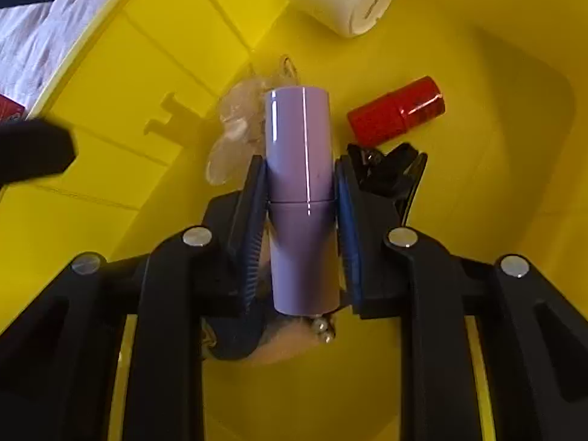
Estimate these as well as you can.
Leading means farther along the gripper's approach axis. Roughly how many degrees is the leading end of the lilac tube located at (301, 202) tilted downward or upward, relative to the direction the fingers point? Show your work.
Ends: upper (296, 85); lower (308, 318)
Axis, lower to upper (right, down, forward): (-0.05, -0.98, -0.17)
Fingers: (0.02, -0.61, 0.79)
Result: upward by 62 degrees
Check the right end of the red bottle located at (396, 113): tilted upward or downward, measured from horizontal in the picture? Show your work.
Ends: right (441, 92); left (352, 133)
Result: upward
